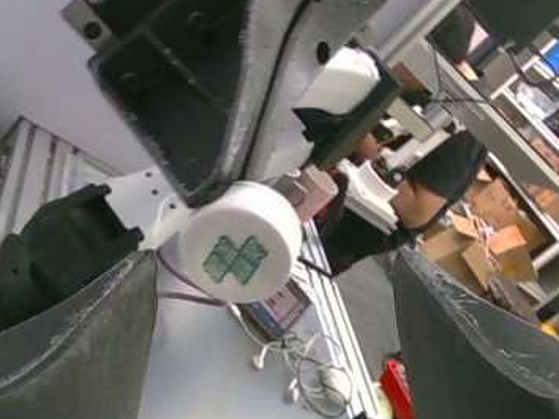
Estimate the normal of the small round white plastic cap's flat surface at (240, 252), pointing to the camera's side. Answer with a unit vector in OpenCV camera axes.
(-0.16, 0.44, -0.88)

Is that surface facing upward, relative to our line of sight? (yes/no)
No.

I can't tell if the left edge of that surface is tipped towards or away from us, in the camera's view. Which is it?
Away from us.

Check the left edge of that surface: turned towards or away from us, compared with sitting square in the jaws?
Away from us.

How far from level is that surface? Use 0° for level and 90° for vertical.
87 degrees.

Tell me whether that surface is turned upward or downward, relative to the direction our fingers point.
Upward.

